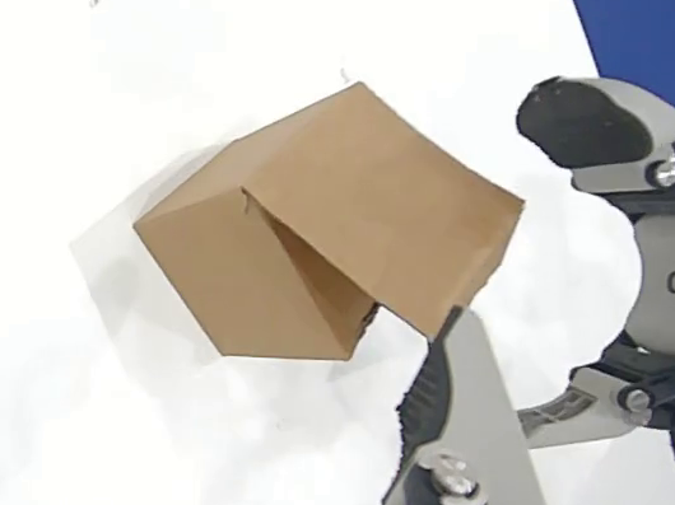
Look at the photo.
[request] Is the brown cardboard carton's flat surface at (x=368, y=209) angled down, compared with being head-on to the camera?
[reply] no
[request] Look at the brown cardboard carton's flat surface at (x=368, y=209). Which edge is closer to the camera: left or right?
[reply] the left edge
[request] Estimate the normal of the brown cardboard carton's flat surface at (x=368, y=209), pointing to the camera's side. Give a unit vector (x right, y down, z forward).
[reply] [0.44, -0.52, -0.73]
